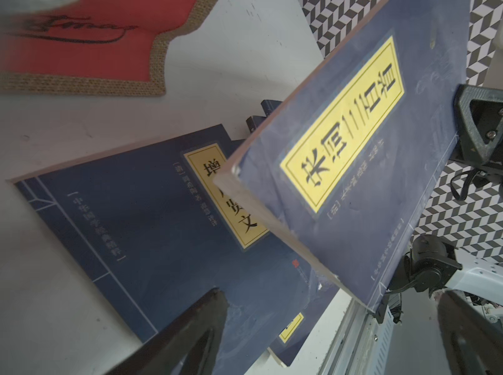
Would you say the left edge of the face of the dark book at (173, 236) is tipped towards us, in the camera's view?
Yes.
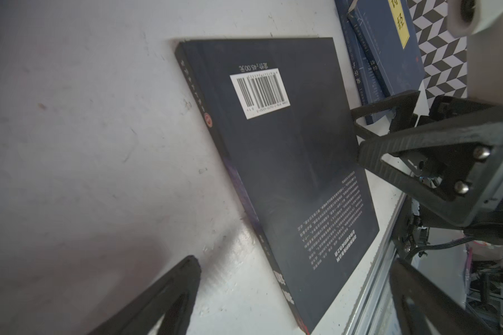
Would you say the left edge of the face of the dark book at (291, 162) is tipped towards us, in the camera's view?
Yes.
